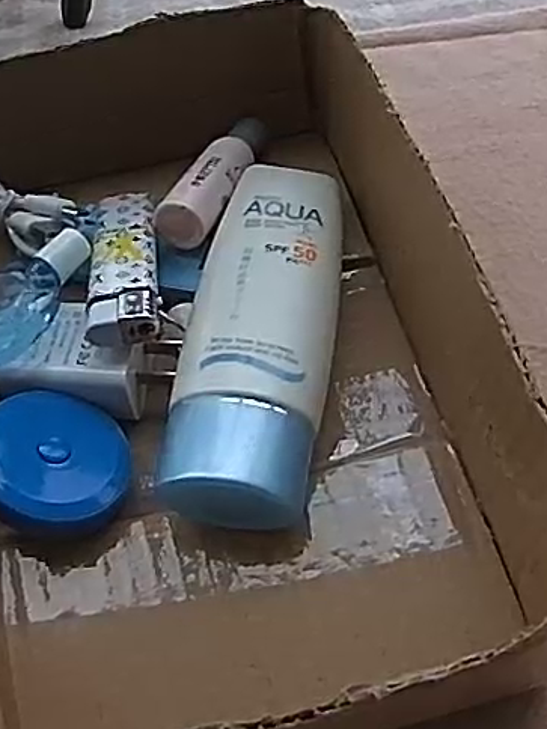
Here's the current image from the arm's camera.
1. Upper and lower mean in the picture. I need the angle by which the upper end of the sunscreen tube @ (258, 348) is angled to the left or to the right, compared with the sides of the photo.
Right by 10°.
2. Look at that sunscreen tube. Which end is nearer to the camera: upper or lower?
Lower.
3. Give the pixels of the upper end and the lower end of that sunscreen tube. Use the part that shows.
(290, 166) and (226, 531)
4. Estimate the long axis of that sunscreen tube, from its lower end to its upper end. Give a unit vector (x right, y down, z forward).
x=0.13, y=-0.82, z=0.56
